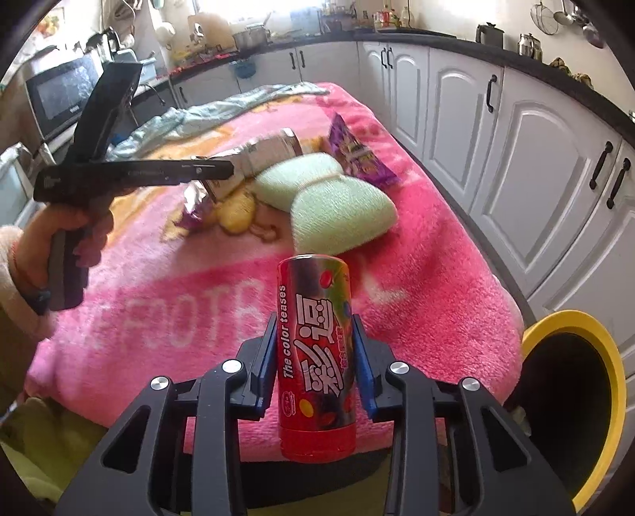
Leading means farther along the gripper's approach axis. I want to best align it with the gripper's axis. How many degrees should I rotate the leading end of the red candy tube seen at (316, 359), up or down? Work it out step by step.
Ends: upper (312, 254); lower (320, 462)
Axis, lower to upper (right, down, forward): x=-0.04, y=-0.96, z=0.29
Fingers: x=-0.01, y=-0.24, z=0.97
Result: Turn it down by 59 deg.

